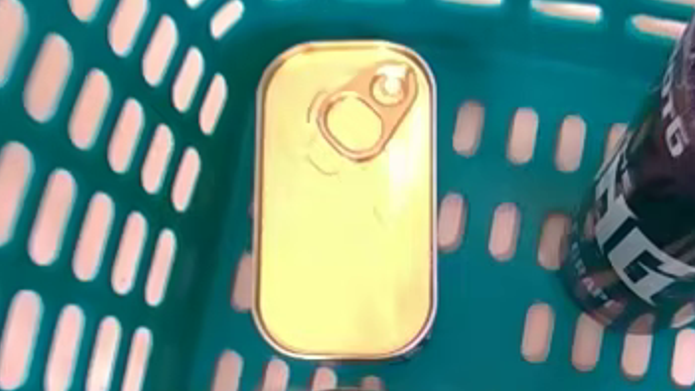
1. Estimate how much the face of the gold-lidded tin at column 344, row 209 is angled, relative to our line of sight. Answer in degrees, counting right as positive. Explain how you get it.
Normal (right, down, forward): [-0.11, -0.32, -0.94]
Result: -7
